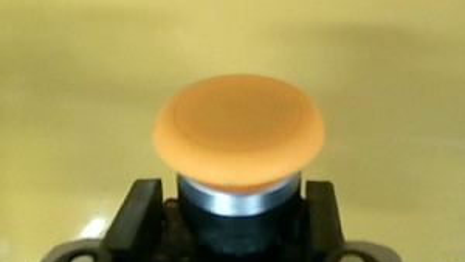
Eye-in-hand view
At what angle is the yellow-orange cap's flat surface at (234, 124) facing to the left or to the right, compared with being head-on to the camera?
left by 6 degrees
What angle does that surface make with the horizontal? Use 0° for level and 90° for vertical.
81 degrees
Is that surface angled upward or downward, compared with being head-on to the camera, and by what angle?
up by 49 degrees
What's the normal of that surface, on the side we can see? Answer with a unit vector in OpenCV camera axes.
[-0.07, -0.75, -0.66]
